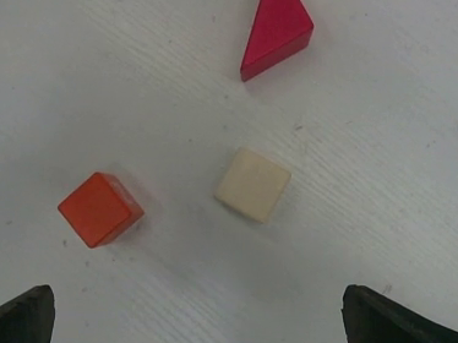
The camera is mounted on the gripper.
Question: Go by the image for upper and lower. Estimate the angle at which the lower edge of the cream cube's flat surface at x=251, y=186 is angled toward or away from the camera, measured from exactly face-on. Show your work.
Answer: Normal (right, down, forward): [-0.03, 0.02, -1.00]
Result: away from the camera by 3 degrees

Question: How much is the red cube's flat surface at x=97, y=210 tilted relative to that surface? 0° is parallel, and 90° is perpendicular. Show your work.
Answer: Normal (right, down, forward): [-0.02, -0.04, -1.00]
Other normal: [-0.03, 0.02, -1.00]
Result: 3 degrees

